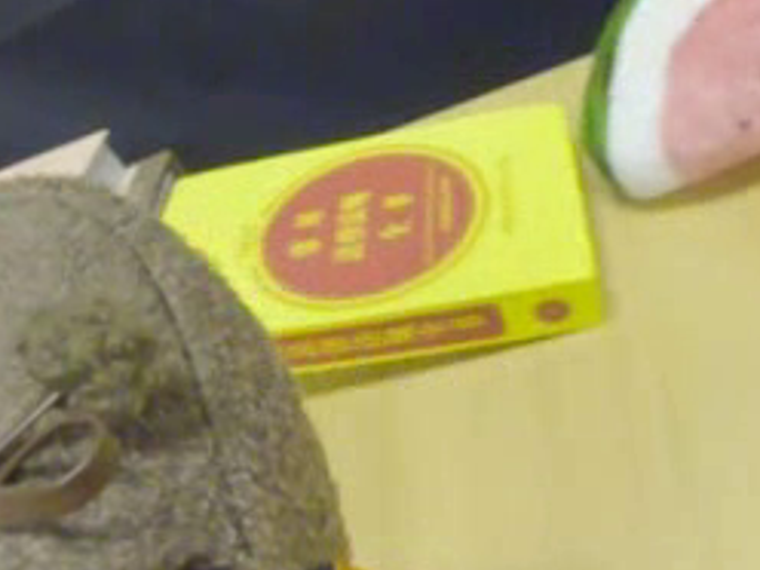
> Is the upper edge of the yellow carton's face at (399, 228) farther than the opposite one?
yes
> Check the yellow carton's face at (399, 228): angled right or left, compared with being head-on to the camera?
left
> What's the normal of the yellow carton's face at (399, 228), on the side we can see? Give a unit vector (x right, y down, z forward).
[-0.29, -0.63, -0.72]
